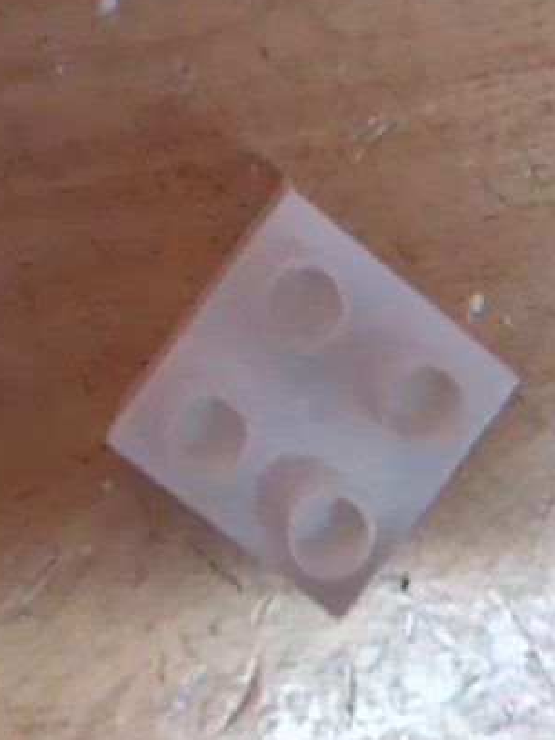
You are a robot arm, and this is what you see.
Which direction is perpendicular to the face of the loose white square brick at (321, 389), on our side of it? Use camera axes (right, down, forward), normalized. (0.07, 0.18, -0.98)
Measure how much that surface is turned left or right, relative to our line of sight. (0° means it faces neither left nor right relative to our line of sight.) 6 degrees right
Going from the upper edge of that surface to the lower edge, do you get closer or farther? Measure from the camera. farther
